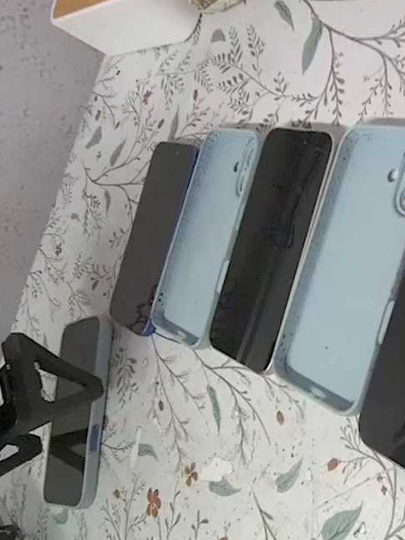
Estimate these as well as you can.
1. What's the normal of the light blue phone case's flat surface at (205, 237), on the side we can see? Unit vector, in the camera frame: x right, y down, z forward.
(-0.81, -0.23, -0.55)
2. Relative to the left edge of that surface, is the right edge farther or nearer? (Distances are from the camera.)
Nearer.
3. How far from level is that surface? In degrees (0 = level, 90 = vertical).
1°.
